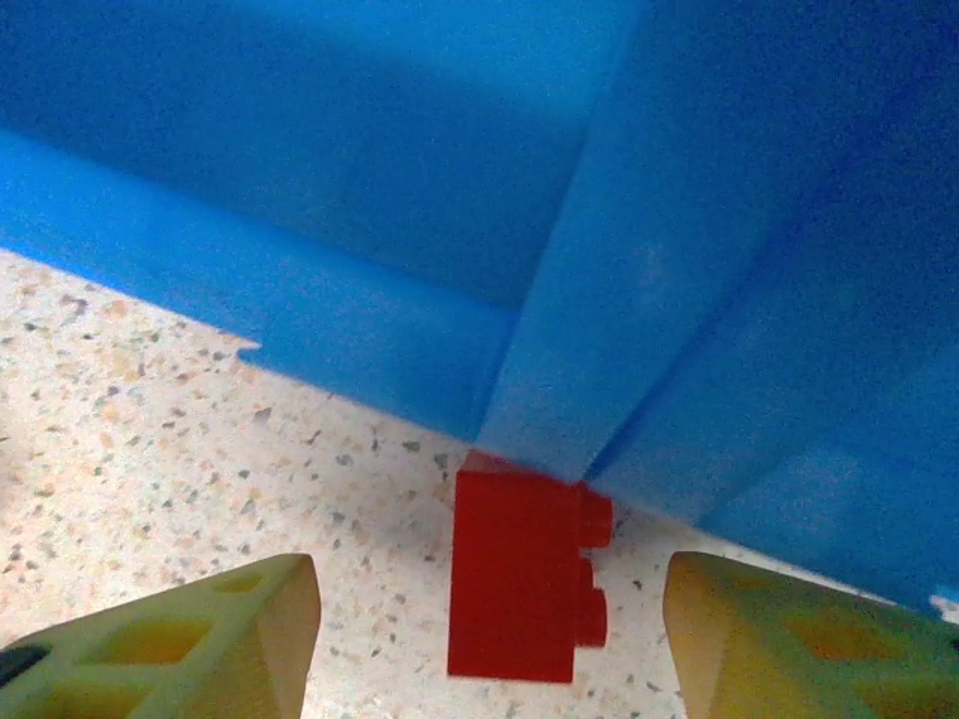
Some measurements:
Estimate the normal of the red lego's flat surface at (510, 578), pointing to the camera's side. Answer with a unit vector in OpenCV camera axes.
x=-0.05, y=-0.06, z=-1.00

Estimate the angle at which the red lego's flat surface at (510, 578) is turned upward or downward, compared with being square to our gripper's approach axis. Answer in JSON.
{"direction": "up", "degrees": 29}

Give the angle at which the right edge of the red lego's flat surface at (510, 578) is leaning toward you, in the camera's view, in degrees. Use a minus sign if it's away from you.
0

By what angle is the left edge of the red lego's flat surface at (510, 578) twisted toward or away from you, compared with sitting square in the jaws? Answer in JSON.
{"direction": "away", "degrees": 2}

